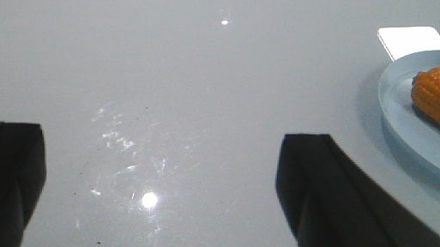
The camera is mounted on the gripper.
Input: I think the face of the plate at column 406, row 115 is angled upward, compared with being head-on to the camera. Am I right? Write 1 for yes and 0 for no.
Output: 1
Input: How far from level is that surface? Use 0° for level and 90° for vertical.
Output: 1°.
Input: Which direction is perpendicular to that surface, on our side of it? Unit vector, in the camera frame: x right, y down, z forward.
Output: x=0.03, y=-0.65, z=-0.76
